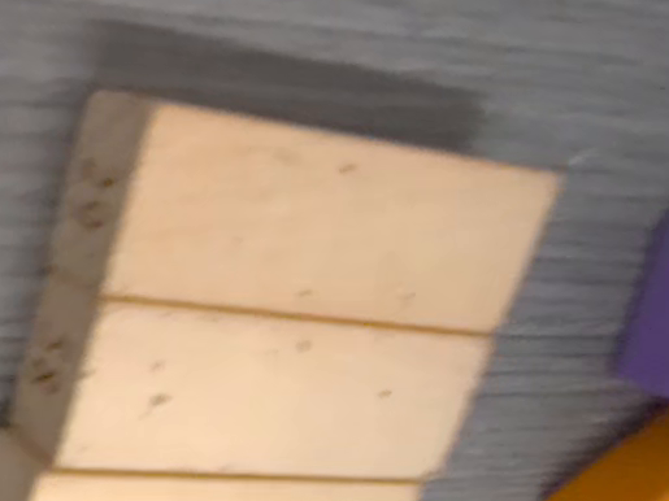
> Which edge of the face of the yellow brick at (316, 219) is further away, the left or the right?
right
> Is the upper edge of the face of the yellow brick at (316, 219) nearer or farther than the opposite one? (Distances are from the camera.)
nearer
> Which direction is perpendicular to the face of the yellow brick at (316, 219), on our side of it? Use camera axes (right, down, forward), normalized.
x=0.72, y=0.29, z=-0.63
